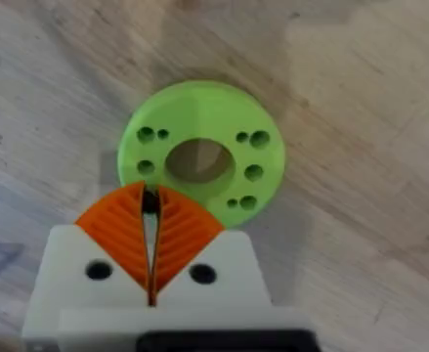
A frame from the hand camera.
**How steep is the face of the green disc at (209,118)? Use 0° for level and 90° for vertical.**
2 degrees

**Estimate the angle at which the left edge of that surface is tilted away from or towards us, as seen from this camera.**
towards by 4 degrees

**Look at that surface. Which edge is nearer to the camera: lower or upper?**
upper

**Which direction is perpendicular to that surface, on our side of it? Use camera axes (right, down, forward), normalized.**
(0.07, 0.46, -0.88)

